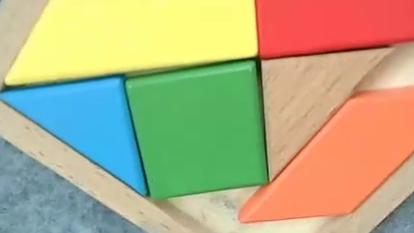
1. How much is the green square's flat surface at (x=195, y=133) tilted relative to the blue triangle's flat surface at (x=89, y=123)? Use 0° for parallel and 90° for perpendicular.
1 deg
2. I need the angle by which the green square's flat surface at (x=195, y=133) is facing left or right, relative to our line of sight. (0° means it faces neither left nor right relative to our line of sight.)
6 deg left
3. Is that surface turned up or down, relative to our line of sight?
down
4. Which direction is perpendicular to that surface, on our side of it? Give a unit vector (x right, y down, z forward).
x=-0.07, y=0.24, z=-0.97
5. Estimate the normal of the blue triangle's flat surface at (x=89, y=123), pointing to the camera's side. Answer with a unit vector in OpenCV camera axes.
x=-0.07, y=0.27, z=-0.96
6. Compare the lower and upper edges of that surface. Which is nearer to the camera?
upper
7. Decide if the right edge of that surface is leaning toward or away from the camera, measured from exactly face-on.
toward
